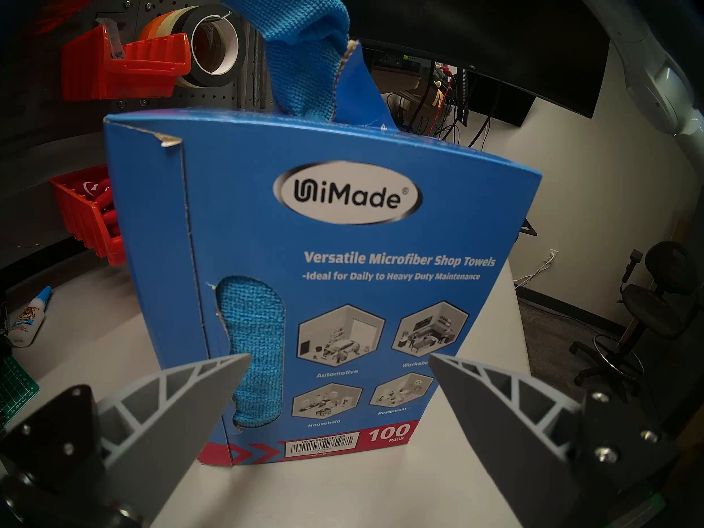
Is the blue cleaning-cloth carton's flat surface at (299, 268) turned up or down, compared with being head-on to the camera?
down

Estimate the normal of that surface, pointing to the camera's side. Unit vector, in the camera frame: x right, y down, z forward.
[0.25, 0.48, -0.84]

